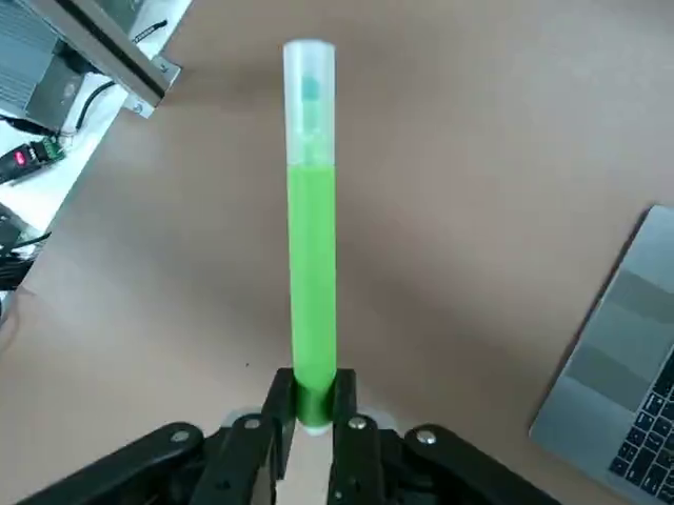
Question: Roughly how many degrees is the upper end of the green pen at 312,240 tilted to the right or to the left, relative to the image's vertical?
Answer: 1° to the left

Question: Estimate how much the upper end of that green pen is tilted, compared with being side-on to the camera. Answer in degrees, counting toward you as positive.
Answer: 12

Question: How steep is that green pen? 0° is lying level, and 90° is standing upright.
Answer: 16°

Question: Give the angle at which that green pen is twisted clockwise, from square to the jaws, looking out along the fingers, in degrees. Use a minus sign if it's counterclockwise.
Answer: 0

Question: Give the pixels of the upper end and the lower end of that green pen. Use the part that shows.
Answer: 309,40 and 315,433

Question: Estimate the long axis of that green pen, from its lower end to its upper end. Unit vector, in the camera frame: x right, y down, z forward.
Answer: (0.00, -0.98, -0.20)

